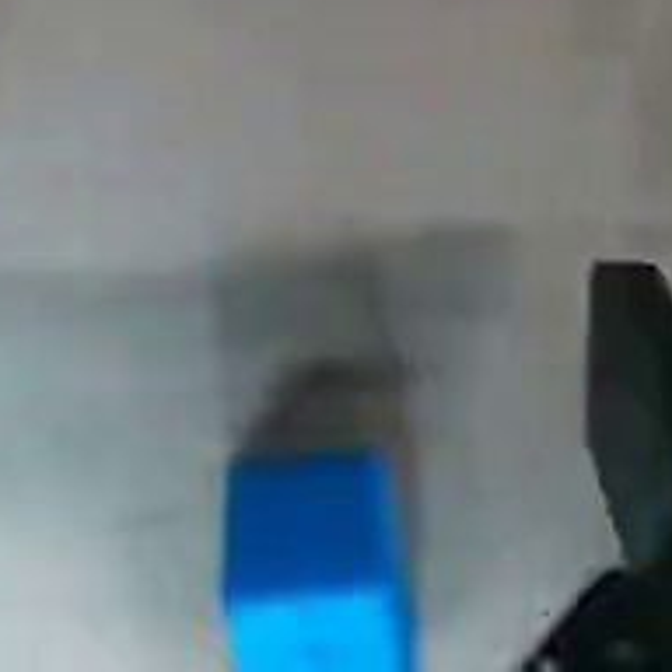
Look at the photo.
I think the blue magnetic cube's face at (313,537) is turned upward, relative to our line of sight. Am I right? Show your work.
Normal (right, down, forward): x=-0.09, y=-0.76, z=-0.64
Result: Yes

